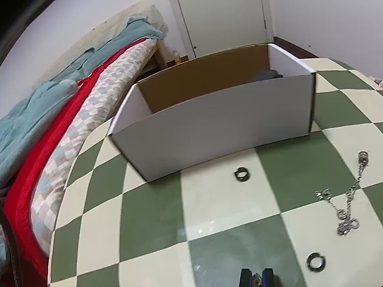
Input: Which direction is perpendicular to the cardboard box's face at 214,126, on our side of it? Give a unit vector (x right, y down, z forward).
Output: x=0.06, y=0.63, z=-0.78
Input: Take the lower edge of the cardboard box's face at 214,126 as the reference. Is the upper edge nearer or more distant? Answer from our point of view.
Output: Nearer.
